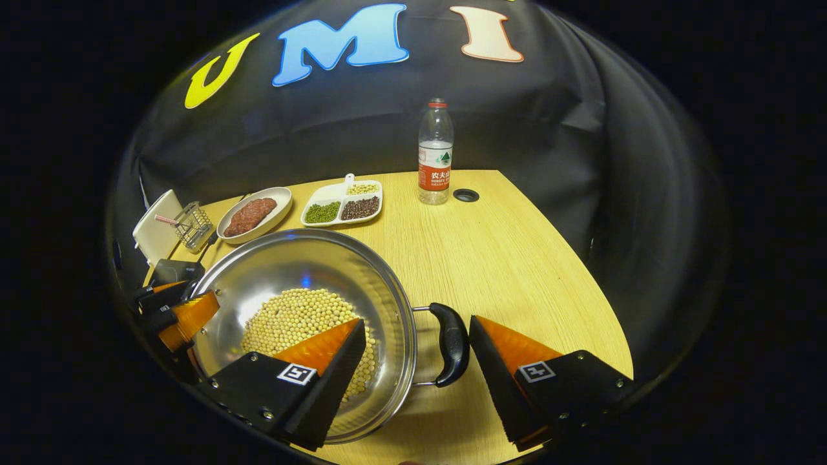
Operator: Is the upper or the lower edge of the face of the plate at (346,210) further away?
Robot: upper
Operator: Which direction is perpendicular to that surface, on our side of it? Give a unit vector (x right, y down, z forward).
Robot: x=-0.02, y=-0.72, z=-0.69
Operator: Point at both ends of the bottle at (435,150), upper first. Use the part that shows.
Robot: (437,98) and (432,204)
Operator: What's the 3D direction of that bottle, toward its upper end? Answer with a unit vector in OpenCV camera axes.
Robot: x=0.01, y=-0.85, z=-0.53
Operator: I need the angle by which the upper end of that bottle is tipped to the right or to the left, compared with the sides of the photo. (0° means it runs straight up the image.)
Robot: 2° right
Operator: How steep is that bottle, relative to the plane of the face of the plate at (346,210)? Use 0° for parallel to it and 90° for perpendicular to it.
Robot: 78°
